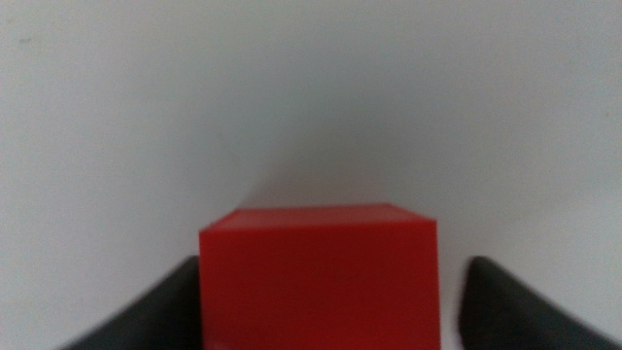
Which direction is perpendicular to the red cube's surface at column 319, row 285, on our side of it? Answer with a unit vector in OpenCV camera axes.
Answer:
(0.05, 0.02, -1.00)
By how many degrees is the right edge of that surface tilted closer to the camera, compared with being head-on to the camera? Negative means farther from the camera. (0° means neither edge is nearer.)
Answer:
-4
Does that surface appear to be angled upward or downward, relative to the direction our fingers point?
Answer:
up
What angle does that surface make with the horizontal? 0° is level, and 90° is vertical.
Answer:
0°
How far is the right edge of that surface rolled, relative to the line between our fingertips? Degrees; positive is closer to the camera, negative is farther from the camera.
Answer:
-3
